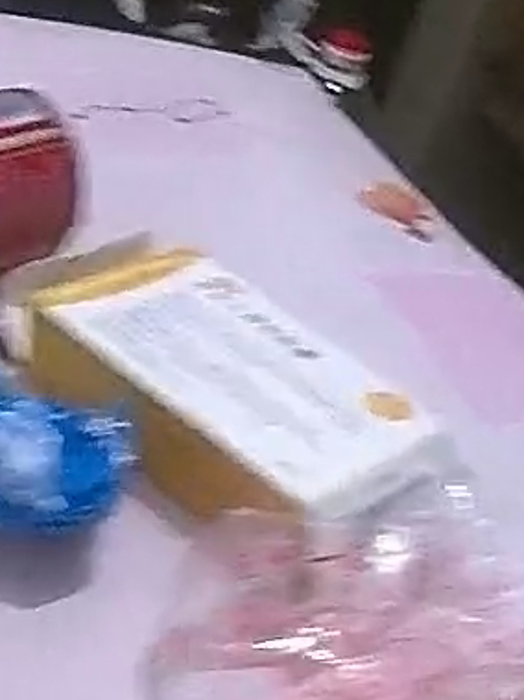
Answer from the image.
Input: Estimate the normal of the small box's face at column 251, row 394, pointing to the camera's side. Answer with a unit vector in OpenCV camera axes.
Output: [0.25, -0.82, -0.52]
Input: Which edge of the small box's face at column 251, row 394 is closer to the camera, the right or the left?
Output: left
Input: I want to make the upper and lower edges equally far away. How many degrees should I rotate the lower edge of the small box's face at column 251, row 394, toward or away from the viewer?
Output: turn it away from the viewer by 55 degrees
